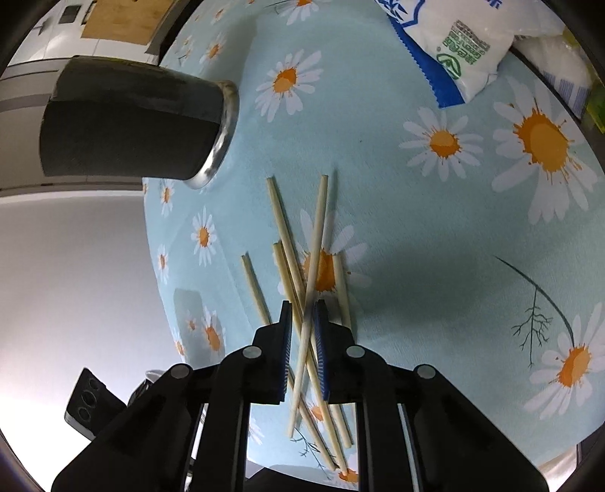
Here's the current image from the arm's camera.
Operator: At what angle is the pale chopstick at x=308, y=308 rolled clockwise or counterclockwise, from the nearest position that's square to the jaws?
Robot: 6° CW
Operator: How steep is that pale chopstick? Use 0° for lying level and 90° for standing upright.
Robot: 1°
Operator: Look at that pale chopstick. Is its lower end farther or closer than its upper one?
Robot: farther
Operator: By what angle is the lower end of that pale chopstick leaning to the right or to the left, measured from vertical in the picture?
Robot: 7° left
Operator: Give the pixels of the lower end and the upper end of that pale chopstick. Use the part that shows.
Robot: x=289, y=437 and x=324, y=175
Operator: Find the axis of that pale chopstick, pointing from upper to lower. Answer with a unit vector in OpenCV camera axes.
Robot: [-0.11, 0.98, 0.14]
